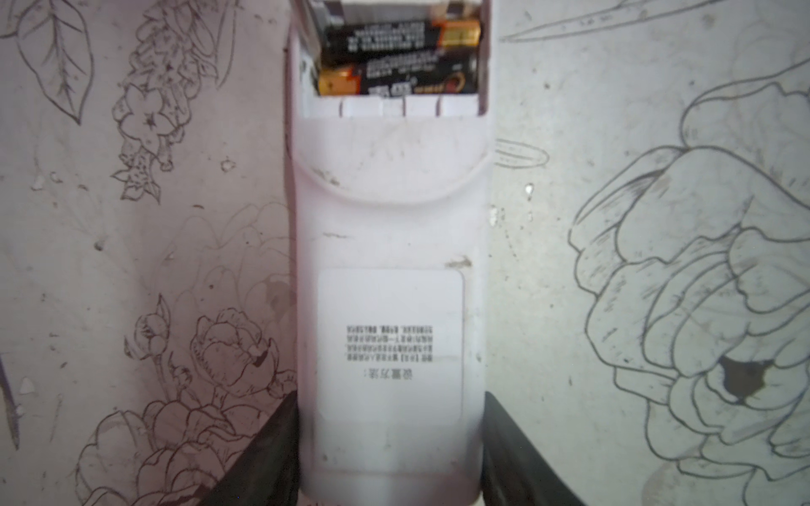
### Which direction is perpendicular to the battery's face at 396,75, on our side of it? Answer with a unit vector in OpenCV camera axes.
(-0.02, -0.07, -1.00)

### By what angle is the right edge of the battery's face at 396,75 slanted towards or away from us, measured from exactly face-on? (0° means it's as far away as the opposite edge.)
towards us by 4°

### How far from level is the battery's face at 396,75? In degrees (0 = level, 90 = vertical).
9°

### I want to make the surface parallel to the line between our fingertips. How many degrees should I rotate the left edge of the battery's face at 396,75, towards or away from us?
turn it towards us by 5°

